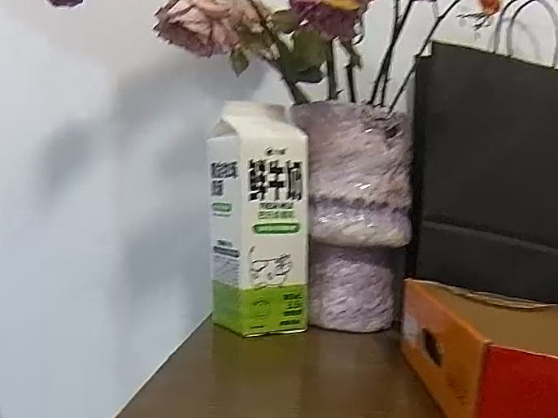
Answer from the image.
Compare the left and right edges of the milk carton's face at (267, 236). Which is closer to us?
The left edge
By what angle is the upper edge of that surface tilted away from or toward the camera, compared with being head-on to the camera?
Toward the camera by 6°
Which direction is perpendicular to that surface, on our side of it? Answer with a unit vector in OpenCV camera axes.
x=0.51, y=0.05, z=-0.86
